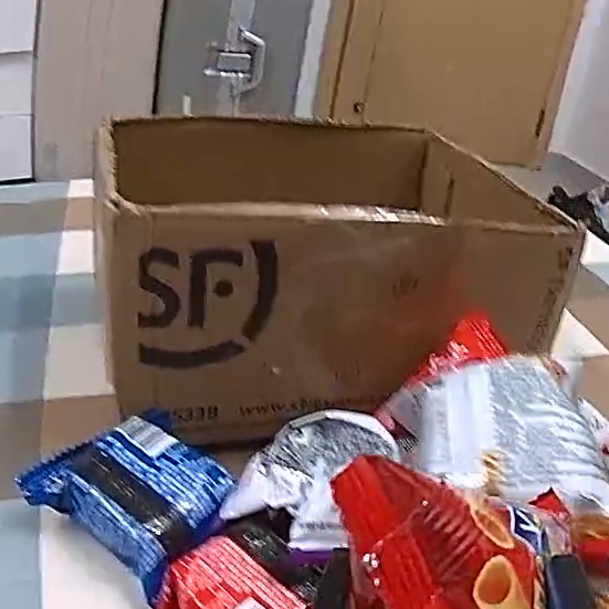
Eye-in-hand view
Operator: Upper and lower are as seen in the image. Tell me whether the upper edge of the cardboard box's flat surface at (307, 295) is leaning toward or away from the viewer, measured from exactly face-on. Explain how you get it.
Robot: Normal (right, down, forward): [0.23, 0.51, -0.83]
Result: Toward the viewer
